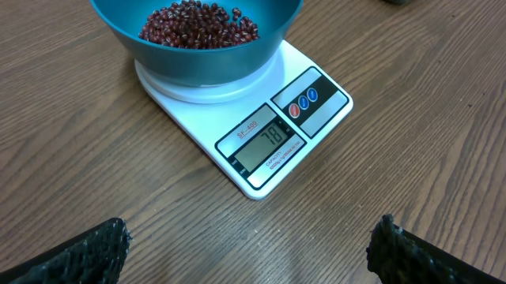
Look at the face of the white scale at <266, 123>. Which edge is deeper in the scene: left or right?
Right
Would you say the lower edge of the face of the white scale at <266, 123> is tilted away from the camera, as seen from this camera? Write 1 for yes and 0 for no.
0
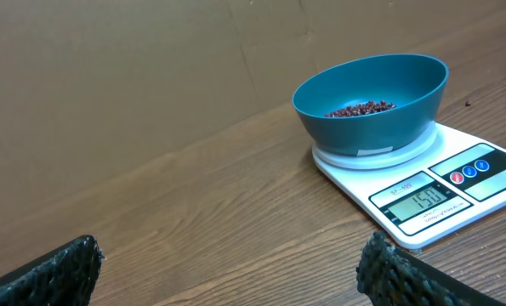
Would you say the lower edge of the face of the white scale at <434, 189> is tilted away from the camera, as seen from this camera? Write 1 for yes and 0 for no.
0
